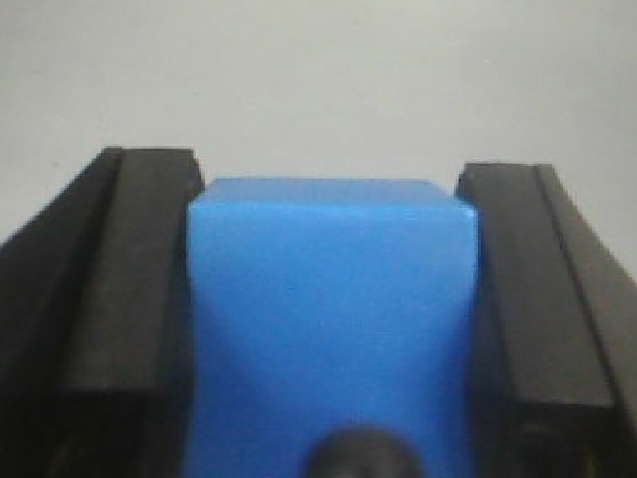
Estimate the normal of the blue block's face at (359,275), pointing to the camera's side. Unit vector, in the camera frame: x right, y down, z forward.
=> (-0.01, 0.25, -0.97)
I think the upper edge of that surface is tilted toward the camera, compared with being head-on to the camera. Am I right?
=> yes
